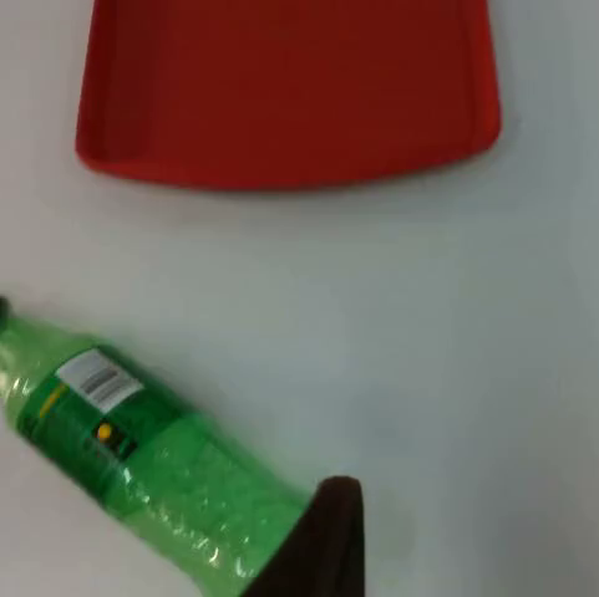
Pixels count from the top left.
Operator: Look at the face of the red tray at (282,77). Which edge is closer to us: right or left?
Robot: the right edge
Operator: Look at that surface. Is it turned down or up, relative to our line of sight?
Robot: up
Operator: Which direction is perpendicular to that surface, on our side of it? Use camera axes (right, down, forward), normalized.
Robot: (-0.16, -0.40, -0.90)
